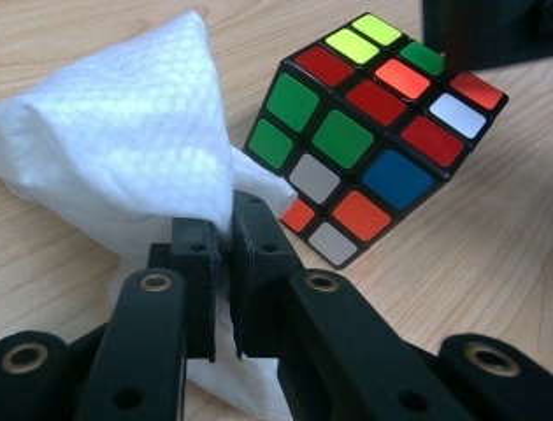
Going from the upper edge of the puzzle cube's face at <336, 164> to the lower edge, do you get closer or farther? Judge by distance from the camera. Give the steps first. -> Normal (right, down, forward): (-0.56, 0.51, -0.66)
Result: Farther.
